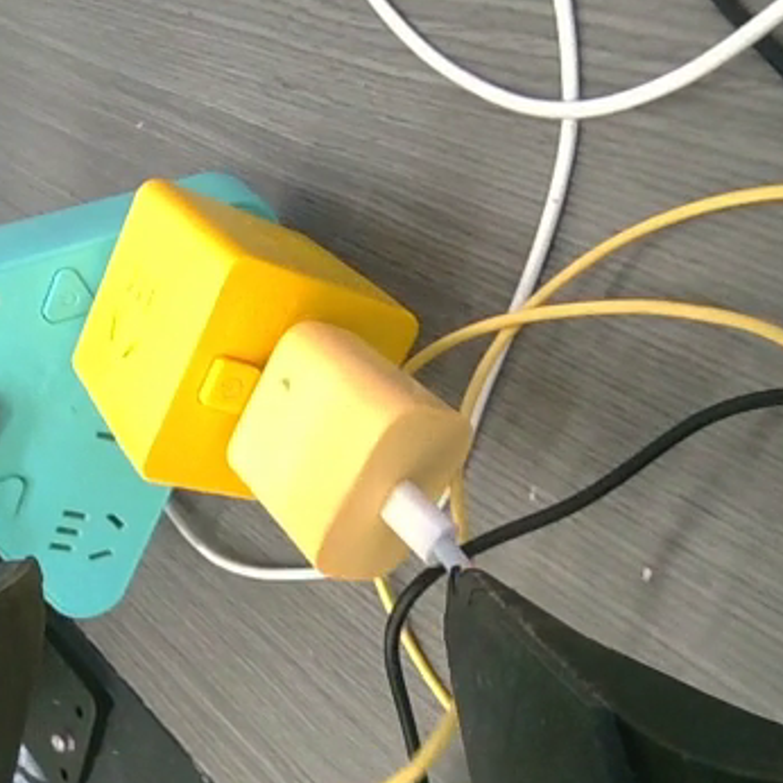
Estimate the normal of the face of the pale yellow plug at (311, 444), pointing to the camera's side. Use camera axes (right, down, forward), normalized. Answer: x=-0.64, y=-0.17, z=-0.75
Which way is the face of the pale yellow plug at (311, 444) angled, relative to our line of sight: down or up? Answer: up
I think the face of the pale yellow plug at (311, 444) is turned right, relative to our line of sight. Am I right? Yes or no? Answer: no
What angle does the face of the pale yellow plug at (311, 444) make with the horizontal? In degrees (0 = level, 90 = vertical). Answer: 13 degrees
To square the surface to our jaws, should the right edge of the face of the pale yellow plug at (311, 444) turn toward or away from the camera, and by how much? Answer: turn it away from the camera by 48 degrees
